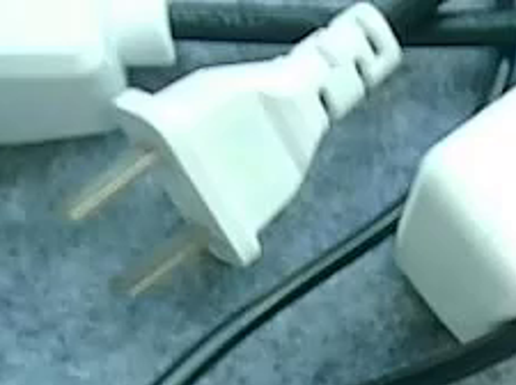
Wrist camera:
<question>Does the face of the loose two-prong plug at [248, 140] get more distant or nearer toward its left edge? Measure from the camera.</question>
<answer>Nearer.</answer>
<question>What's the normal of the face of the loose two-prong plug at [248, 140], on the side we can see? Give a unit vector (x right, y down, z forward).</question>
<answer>(0.41, 0.01, -0.91)</answer>
